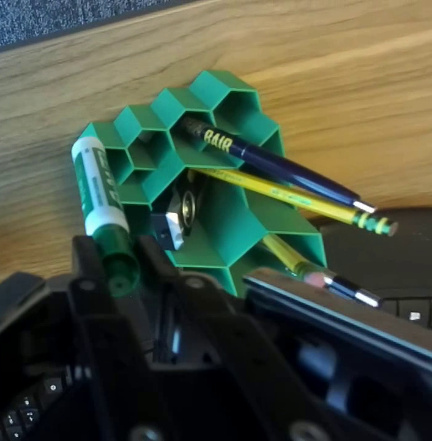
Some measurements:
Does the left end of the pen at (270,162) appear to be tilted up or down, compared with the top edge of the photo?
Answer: up
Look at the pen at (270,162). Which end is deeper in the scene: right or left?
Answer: left
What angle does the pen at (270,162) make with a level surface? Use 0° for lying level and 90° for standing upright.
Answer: 47°
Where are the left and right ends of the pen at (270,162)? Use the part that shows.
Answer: (181,121) and (374,211)
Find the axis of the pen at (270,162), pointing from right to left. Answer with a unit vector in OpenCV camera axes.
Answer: (-0.82, -0.51, 0.24)
